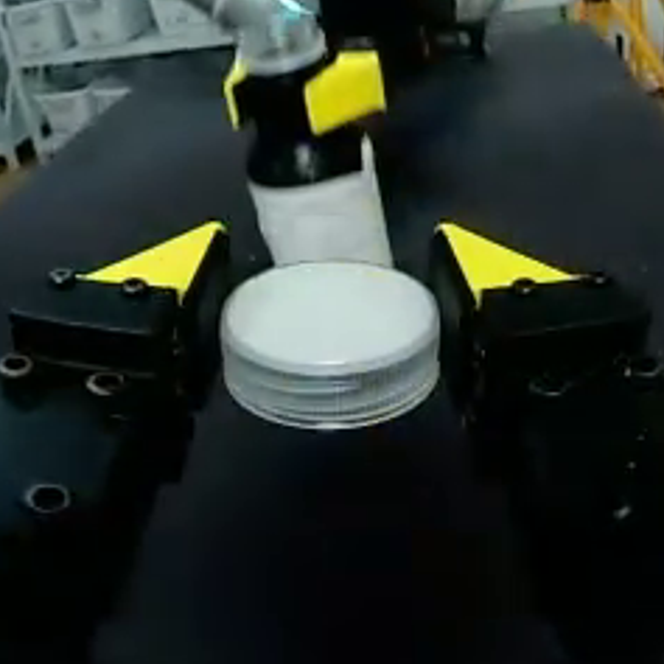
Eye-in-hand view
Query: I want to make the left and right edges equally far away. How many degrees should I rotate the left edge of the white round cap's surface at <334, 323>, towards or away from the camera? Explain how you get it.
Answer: Normal (right, down, forward): x=-0.06, y=-0.74, z=-0.67
Result: Turn it towards the camera by 5°
